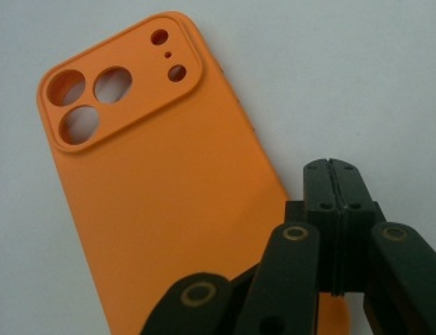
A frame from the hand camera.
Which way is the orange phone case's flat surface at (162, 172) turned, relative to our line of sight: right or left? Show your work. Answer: Normal (right, down, forward): [-0.32, -0.21, -0.92]
Result: left
